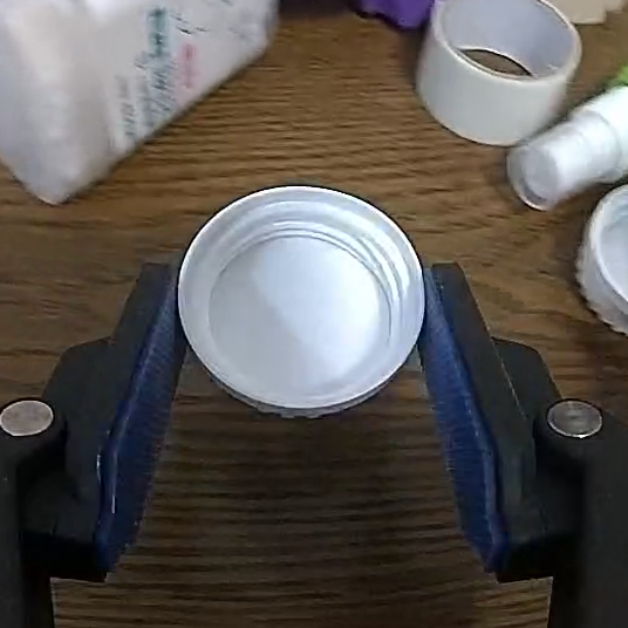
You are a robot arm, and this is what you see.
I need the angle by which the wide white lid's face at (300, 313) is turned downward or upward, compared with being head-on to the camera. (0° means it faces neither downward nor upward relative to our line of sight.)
16° up
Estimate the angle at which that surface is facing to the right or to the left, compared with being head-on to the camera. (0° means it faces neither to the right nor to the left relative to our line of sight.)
7° right
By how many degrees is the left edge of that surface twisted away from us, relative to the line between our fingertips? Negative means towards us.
-6
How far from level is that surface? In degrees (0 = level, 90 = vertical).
12°
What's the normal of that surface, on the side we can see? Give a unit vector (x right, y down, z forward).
[0.14, -0.27, -0.95]
